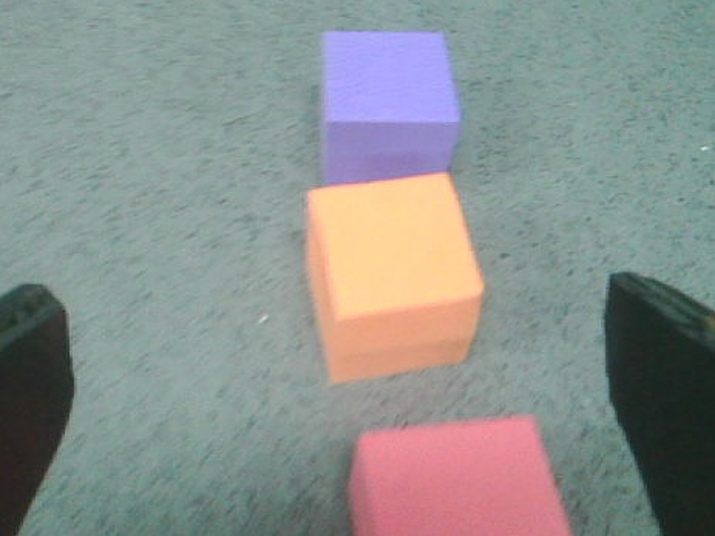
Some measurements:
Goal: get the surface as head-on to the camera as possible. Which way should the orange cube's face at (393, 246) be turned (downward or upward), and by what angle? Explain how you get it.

Normal (right, down, forward): [0.07, -0.51, -0.86]
Result: Turn it 32° downward.

